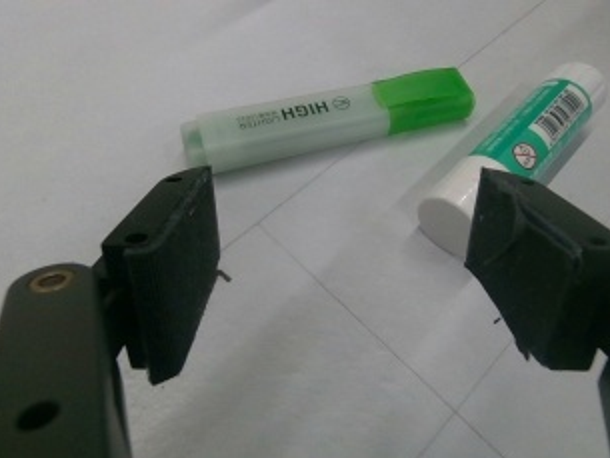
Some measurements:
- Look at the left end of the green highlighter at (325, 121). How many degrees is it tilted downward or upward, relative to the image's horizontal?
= Down by 12 degrees
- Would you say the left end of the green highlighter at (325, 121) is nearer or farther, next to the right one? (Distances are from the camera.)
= Nearer
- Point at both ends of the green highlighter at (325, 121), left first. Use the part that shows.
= (183, 151) and (474, 90)
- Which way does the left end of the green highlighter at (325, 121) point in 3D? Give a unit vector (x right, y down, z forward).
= [-0.96, 0.24, -0.16]
